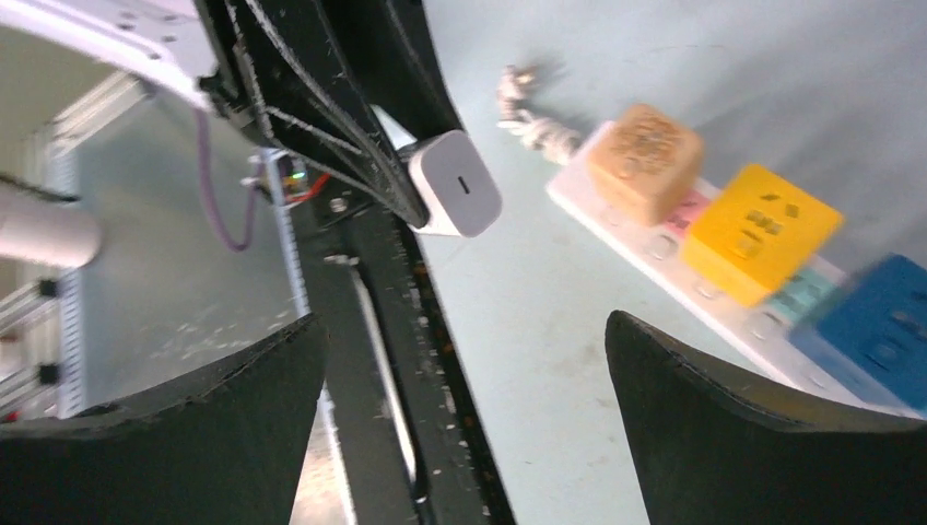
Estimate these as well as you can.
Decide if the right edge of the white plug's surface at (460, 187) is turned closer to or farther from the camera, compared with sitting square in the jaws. Farther
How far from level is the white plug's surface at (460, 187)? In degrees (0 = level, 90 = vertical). 57 degrees
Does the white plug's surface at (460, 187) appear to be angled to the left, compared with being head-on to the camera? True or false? False
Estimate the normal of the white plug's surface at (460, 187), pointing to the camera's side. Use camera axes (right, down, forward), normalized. [0.51, 0.13, -0.85]
